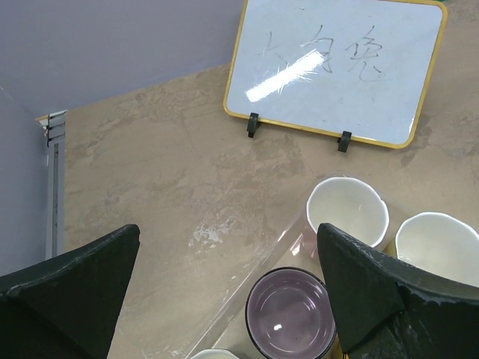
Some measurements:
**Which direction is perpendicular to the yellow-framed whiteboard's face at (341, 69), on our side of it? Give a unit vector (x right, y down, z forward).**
[-0.26, 0.05, -0.96]

